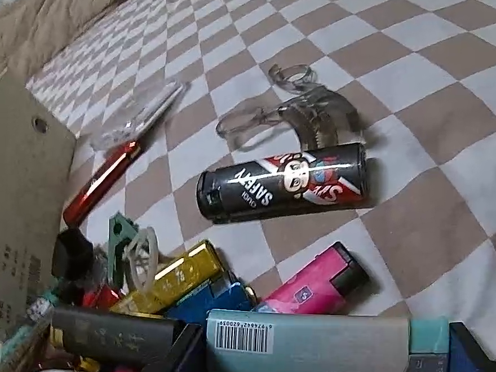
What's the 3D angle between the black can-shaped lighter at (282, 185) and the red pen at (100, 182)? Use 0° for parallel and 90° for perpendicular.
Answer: 51°
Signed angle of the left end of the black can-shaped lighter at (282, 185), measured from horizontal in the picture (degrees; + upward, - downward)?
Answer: -9
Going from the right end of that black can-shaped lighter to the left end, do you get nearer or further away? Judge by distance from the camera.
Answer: further away
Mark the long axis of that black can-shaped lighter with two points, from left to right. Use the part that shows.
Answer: (196, 200) and (368, 174)
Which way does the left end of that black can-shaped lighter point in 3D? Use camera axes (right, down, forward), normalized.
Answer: (-0.87, 0.14, 0.48)
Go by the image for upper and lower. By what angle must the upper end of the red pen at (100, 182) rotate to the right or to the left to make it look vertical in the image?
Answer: turn it to the left by 40°
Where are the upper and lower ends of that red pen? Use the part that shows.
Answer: (137, 141) and (67, 225)
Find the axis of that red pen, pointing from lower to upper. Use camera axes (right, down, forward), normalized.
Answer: (0.68, -0.72, 0.15)
